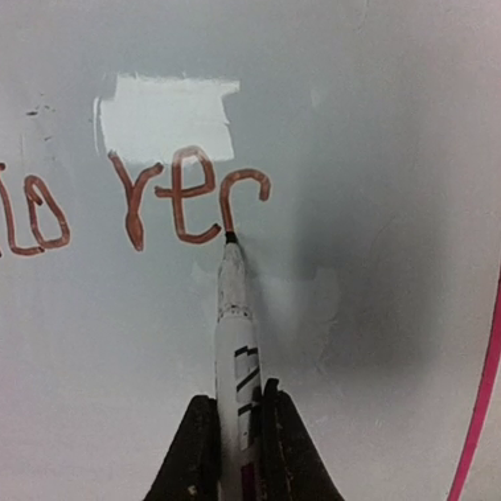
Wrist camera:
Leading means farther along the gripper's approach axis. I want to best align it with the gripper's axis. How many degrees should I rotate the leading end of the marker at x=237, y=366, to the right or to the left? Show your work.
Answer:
Ends: upper x=232, y=231; lower x=242, y=500
Axis, lower to upper (right, down, forward): (-0.05, -0.49, 0.87)
Fingers: (-0.03, -0.57, 0.82)
Result: turn it 1 deg to the right
